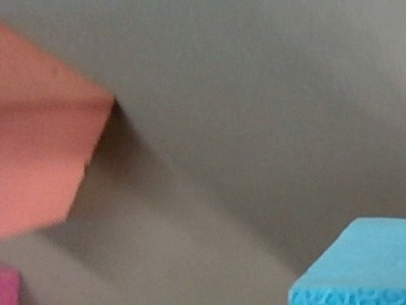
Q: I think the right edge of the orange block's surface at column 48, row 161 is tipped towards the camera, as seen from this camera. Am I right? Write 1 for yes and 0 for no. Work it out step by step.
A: Normal (right, down, forward): x=0.79, y=0.51, z=-0.34
Result: 0
